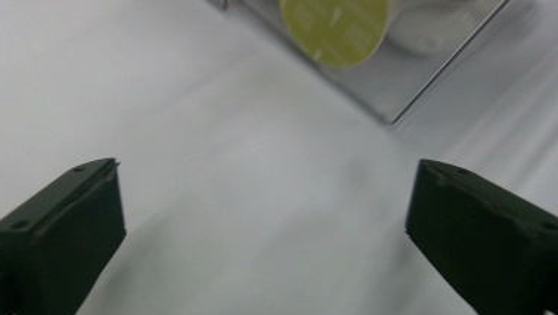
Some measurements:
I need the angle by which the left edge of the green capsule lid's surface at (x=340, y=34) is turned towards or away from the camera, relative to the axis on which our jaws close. 48° away from the camera
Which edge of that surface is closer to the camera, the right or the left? the right edge
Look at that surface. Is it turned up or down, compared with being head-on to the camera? down
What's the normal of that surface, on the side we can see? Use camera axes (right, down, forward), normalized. [-0.71, 0.56, -0.44]
